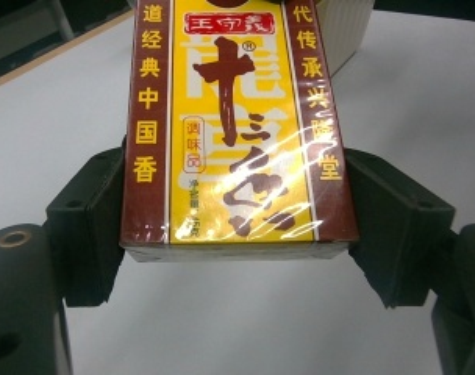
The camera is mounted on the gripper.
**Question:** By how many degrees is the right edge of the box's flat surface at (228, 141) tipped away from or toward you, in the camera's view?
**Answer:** 5 deg away

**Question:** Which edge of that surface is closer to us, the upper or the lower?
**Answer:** lower

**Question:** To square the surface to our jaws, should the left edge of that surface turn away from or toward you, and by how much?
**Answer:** turn it 2 deg away from me

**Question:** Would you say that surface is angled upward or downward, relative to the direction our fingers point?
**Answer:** up

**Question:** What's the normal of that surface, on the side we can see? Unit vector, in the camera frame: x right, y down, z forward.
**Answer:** (0.11, -0.36, -0.93)

